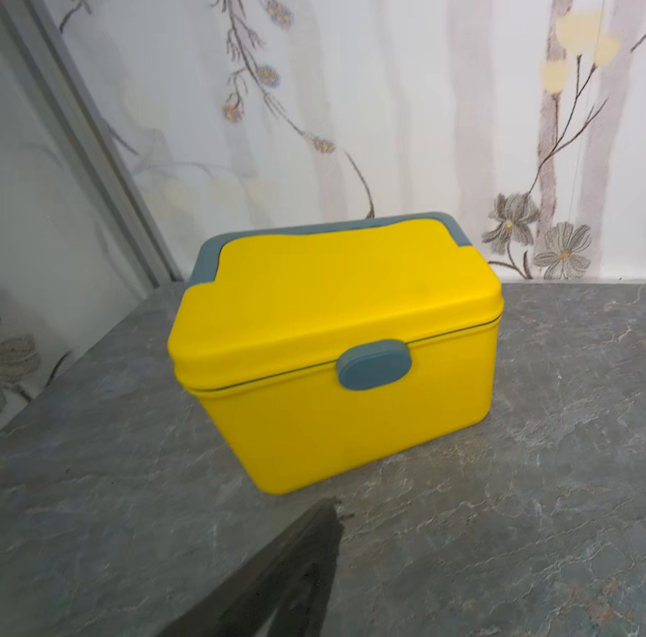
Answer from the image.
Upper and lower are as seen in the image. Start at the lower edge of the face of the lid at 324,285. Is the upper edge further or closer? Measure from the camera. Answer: Further.
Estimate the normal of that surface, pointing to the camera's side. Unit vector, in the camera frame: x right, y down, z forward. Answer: [-0.20, -0.77, -0.60]
